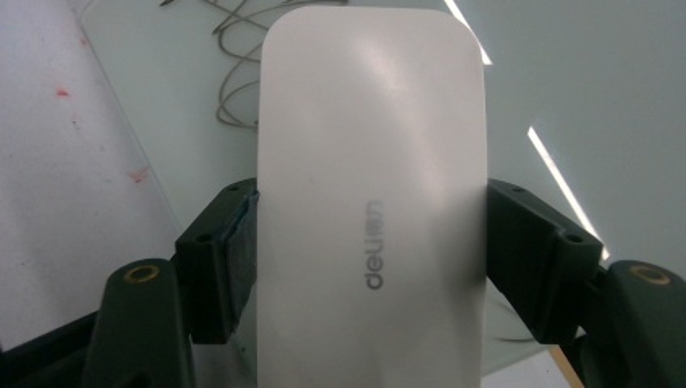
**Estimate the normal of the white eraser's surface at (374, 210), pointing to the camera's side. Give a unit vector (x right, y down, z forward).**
(0.02, -0.05, -1.00)

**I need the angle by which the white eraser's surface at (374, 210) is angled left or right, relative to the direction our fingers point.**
1° right.

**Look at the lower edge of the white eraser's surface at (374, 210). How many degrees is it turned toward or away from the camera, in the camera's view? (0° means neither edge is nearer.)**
0°.

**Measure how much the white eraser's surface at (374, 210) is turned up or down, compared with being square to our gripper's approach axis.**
20° up.

